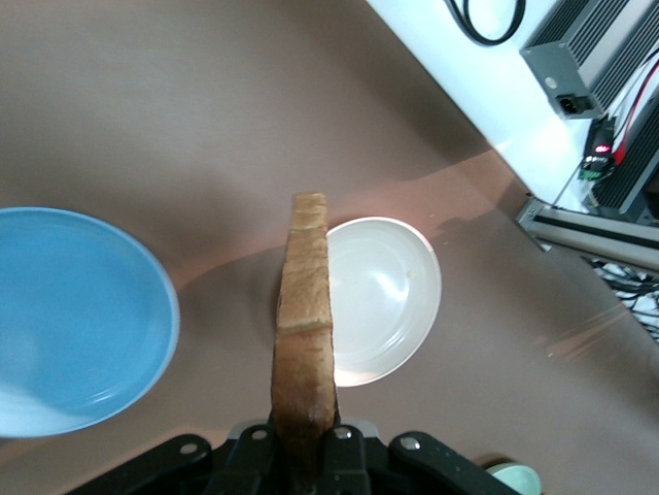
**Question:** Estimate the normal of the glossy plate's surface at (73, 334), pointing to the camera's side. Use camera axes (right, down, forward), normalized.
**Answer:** [0.36, 0.24, -0.90]

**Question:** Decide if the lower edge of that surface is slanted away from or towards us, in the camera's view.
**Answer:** Away

